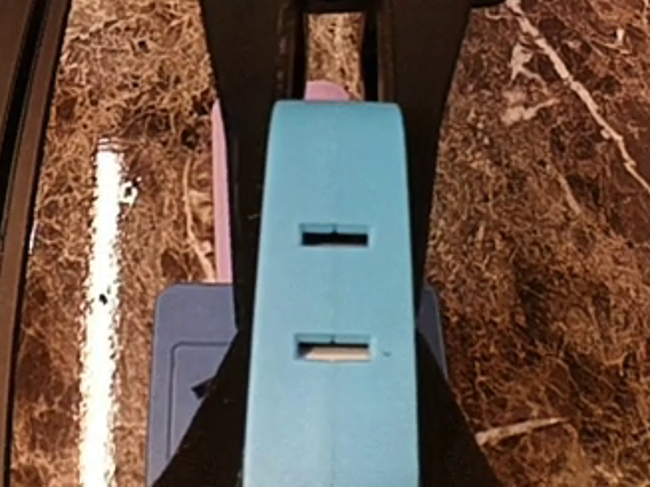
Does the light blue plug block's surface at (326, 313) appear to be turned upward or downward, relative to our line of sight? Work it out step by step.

Normal (right, down, forward): (0.02, -0.47, -0.88)
Result: Upward

